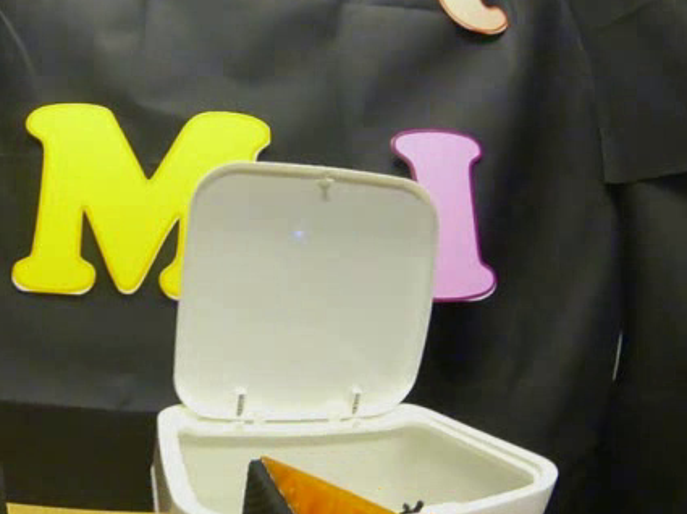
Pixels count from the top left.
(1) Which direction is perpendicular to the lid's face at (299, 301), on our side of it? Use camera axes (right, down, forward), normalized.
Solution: x=0.36, y=0.05, z=-0.93
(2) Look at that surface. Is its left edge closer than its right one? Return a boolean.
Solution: True
